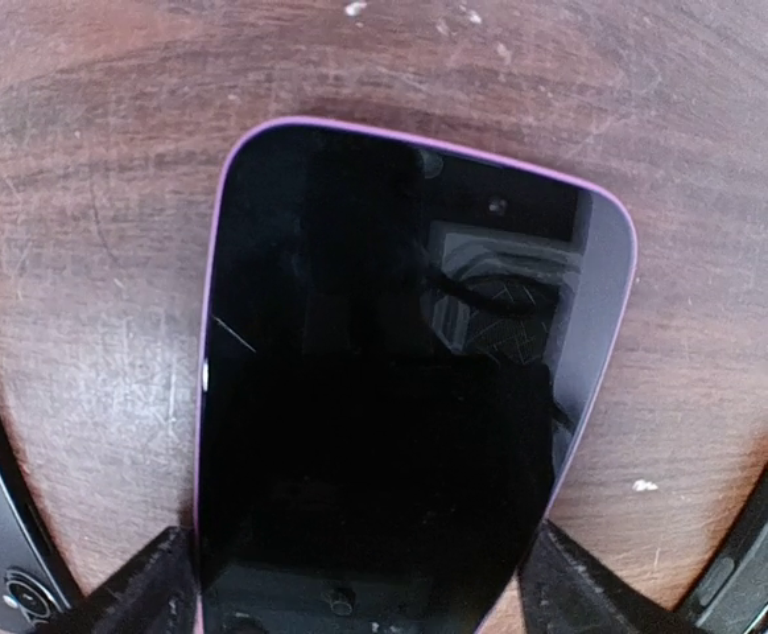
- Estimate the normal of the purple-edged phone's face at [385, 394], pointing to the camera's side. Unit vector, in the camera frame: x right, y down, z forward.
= (0.09, 0.23, -0.97)
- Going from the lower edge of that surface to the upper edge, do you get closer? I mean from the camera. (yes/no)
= yes
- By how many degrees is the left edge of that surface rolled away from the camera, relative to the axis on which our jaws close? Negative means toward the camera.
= -2
